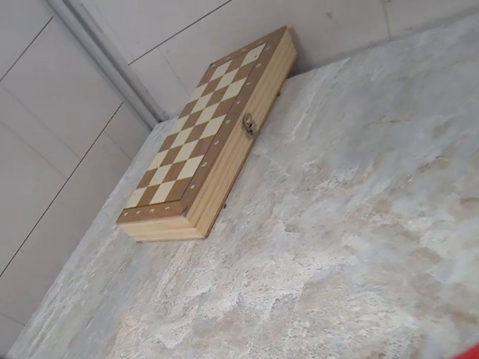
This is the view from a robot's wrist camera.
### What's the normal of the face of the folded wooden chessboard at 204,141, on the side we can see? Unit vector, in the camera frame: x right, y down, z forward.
[-0.55, -0.69, -0.47]

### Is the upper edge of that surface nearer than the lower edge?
Nope

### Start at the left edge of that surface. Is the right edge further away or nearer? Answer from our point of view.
Nearer

